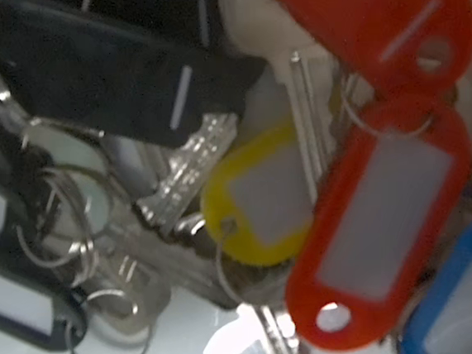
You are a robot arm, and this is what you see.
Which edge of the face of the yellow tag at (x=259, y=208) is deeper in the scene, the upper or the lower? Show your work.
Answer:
Normal (right, down, forward): (-0.24, 0.28, -0.93)
Result: Lower.
